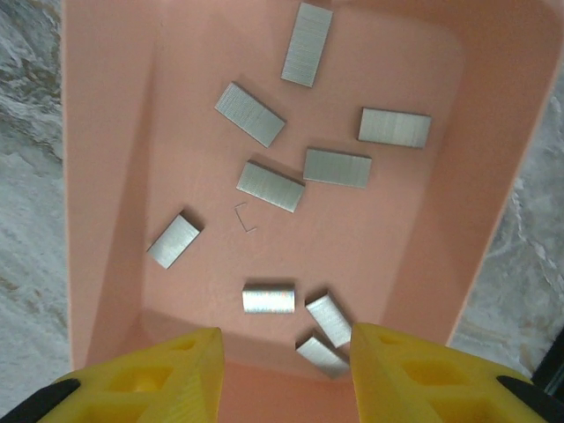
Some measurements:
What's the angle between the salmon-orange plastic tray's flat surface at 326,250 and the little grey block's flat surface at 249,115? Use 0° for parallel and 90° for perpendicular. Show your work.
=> Normal (right, down, forward): (-0.09, 0.31, -0.95)
Other normal: (-0.09, 0.31, -0.95)
Result: 0°
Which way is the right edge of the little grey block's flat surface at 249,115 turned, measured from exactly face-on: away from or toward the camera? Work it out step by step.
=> Normal (right, down, forward): (-0.09, 0.31, -0.95)
Result: toward the camera
